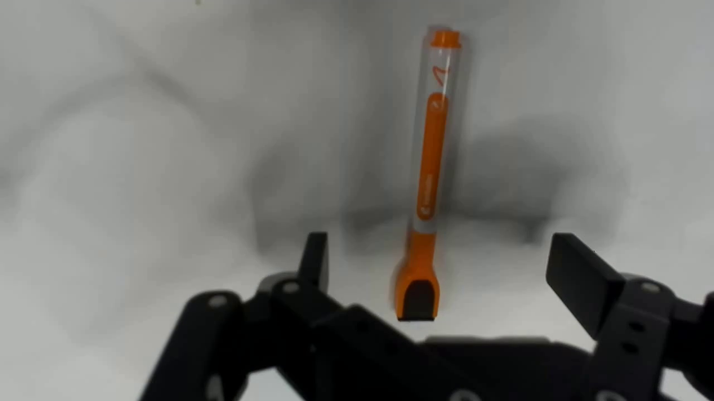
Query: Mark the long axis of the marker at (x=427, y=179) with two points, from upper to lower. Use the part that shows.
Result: (x=443, y=30) and (x=412, y=321)
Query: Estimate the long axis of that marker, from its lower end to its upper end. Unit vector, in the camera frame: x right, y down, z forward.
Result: [0.03, -0.91, -0.42]
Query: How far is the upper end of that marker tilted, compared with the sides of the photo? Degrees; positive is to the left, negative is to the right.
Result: -6
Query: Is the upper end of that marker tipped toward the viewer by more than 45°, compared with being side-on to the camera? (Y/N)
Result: N
